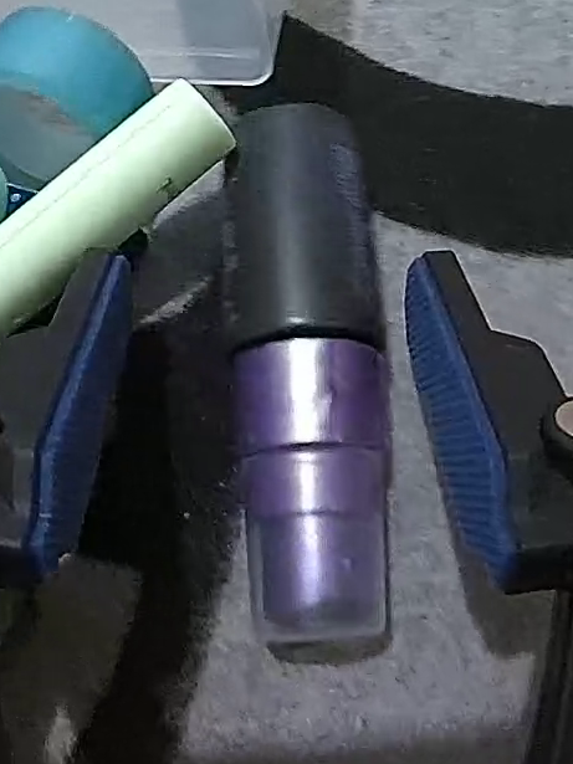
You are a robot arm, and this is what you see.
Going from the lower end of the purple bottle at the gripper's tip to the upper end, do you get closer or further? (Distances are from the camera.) further
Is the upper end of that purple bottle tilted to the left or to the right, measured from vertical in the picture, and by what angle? 4 degrees left
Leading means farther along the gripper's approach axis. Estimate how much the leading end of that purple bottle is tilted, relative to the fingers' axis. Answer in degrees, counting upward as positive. 42
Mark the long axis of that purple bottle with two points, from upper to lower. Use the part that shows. column 288, row 106 and column 328, row 643
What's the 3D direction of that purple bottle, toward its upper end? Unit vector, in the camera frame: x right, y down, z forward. (-0.06, -0.98, 0.19)
